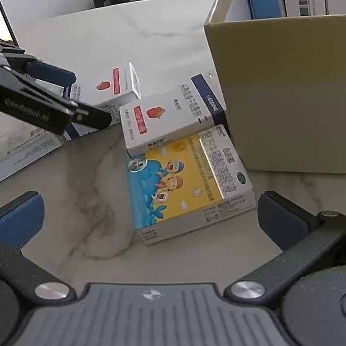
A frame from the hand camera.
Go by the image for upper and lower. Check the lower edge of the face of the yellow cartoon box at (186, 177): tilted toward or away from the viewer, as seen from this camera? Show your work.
Normal (right, down, forward): x=-0.29, y=-0.62, z=-0.73
Result: toward
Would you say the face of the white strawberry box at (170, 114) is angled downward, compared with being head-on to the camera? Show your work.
Normal (right, down, forward): x=-0.29, y=-0.61, z=-0.74
Result: no
